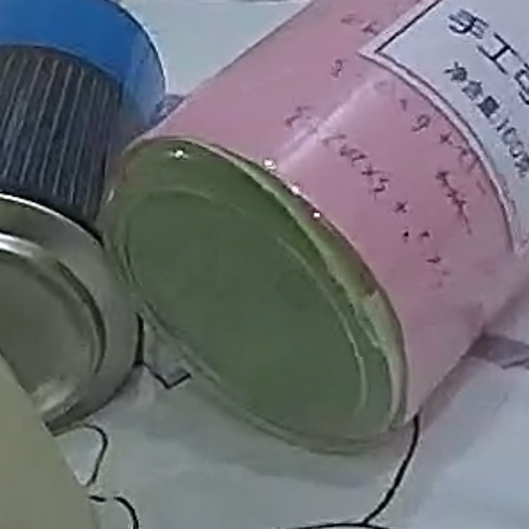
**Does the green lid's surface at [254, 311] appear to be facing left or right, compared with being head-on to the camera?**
left

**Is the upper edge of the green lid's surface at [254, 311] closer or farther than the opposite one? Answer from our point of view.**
closer

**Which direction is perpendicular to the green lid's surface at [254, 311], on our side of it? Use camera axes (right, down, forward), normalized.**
[-0.62, 0.56, -0.55]

